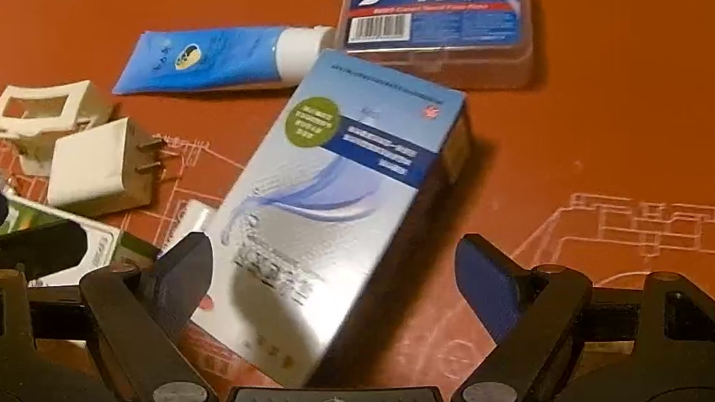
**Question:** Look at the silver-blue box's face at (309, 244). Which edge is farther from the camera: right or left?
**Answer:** The left edge

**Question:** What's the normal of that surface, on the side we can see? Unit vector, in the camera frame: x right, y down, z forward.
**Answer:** (-0.26, -0.27, -0.93)

